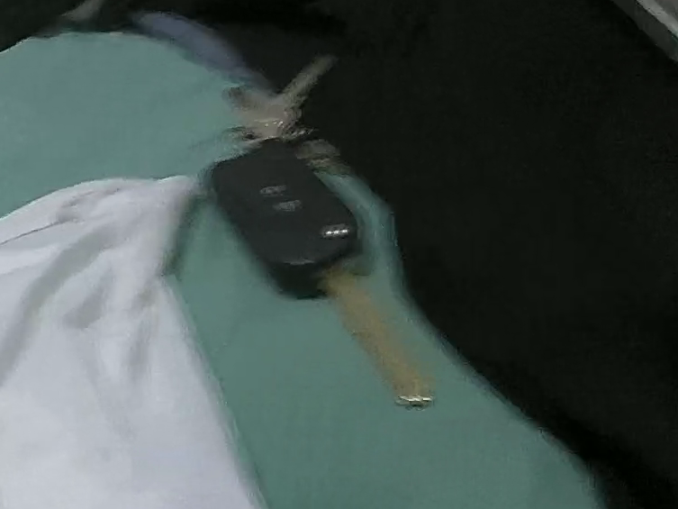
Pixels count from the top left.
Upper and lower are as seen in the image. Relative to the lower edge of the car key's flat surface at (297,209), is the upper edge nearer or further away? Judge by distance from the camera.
Further away.
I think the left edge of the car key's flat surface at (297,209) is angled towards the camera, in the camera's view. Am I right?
Nope.
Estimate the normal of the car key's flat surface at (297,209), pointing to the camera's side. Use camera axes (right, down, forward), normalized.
[-0.09, -0.69, -0.72]
